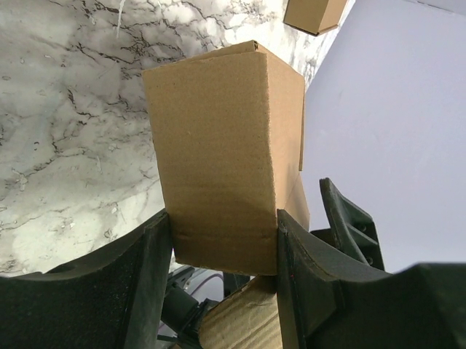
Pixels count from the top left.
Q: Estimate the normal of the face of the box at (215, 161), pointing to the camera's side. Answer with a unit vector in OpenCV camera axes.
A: x=-0.30, y=0.28, z=-0.91
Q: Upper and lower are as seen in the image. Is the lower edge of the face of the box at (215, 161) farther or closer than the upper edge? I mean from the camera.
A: farther
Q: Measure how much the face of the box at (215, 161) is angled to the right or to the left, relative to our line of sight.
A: left by 22 degrees
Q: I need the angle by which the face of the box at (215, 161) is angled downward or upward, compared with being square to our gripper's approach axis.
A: up by 32 degrees
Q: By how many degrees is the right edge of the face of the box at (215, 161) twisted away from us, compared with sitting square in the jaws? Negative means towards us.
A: -18
